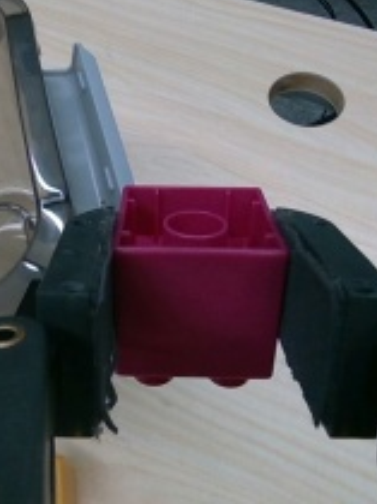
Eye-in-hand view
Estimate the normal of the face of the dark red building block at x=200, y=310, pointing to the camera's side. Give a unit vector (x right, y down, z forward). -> (0.02, 0.42, -0.91)
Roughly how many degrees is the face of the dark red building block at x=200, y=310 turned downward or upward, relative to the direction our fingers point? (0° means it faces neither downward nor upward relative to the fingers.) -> 3 deg down
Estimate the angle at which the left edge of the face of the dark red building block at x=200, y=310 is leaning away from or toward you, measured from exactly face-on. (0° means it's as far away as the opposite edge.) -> 2 deg toward
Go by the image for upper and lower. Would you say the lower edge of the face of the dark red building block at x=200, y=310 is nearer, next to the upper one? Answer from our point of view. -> Nope
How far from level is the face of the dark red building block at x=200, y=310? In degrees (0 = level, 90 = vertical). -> 52 deg
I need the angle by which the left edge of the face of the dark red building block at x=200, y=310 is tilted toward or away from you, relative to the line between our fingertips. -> 3 deg away
